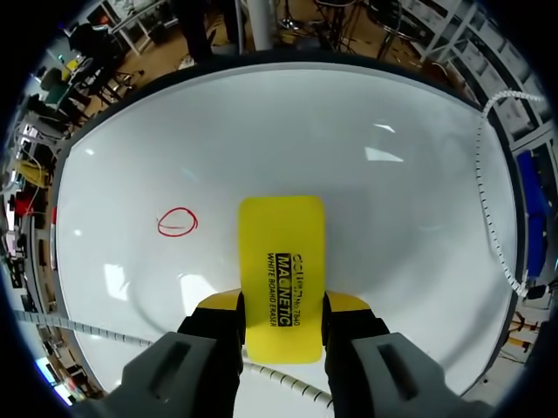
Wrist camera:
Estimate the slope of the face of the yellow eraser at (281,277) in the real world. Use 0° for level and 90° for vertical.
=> 4 deg
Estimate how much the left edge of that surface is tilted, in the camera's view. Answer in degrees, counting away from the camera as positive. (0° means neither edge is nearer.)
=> 2
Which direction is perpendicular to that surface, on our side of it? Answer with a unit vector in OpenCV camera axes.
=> x=-0.05, y=-0.09, z=-0.99
